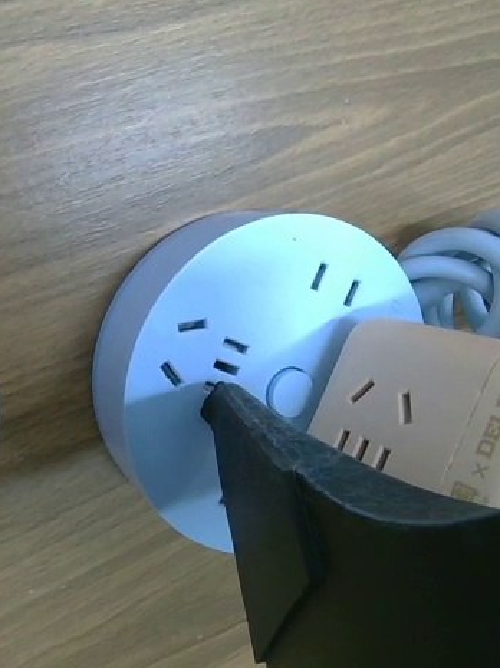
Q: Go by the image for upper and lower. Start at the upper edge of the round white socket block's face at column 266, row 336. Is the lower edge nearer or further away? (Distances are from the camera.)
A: further away
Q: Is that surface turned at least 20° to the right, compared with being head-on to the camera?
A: yes
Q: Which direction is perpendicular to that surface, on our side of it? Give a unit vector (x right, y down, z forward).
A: x=0.49, y=0.24, z=-0.84
